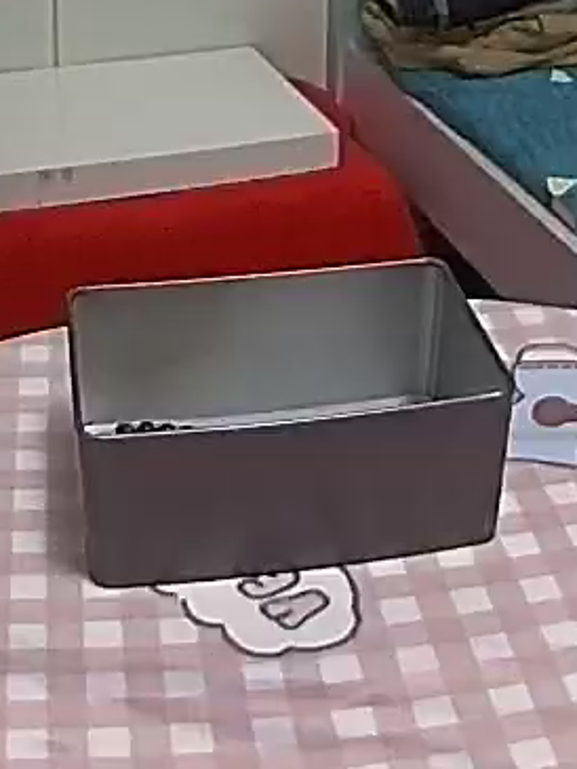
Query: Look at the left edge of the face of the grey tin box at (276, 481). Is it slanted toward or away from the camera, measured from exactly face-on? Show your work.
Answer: Normal (right, down, forward): x=0.19, y=0.57, z=-0.80
Result: Toward.
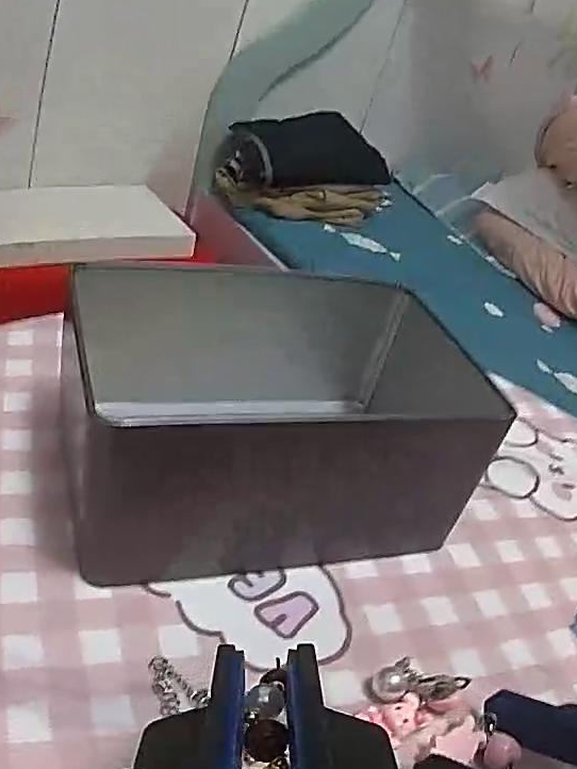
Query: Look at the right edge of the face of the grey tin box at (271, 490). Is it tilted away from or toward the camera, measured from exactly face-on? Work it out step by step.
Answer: Normal (right, down, forward): x=0.32, y=0.60, z=-0.74
Result: Away.
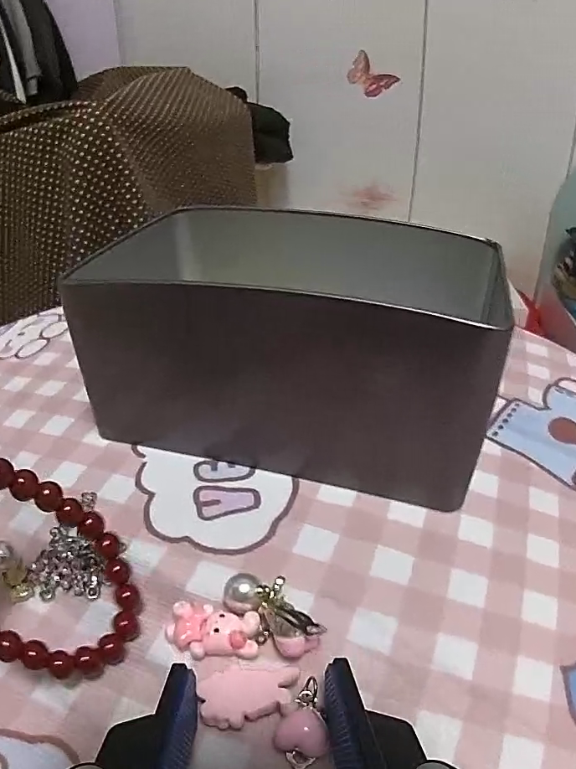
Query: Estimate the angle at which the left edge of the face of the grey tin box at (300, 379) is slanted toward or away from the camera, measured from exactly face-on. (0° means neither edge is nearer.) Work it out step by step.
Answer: Normal (right, down, forward): x=-0.30, y=0.53, z=-0.80
Result: 19 degrees away.
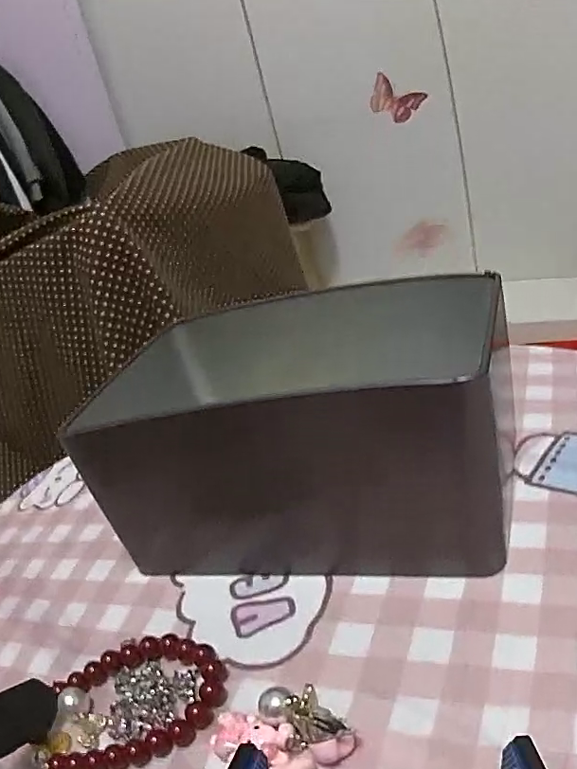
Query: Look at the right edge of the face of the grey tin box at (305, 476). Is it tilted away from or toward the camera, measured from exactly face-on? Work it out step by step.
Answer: Normal (right, down, forward): x=-0.31, y=0.48, z=-0.82
Result: Toward.
